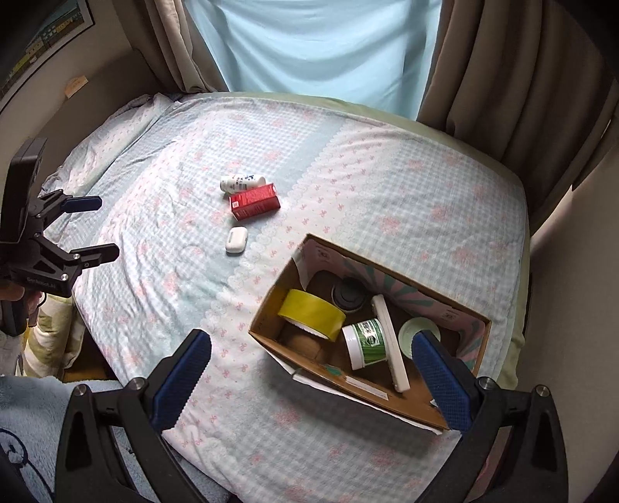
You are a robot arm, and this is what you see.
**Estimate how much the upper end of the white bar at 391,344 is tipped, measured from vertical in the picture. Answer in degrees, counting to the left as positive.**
15

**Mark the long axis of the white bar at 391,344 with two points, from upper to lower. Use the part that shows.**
377,294 and 403,393

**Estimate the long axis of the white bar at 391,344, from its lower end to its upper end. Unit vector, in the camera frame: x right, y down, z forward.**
[-0.20, -0.86, 0.48]

